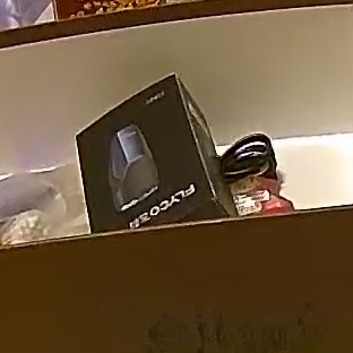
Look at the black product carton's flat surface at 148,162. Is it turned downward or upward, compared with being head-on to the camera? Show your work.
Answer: Normal (right, down, forward): (-0.48, -0.60, -0.64)
Result: upward
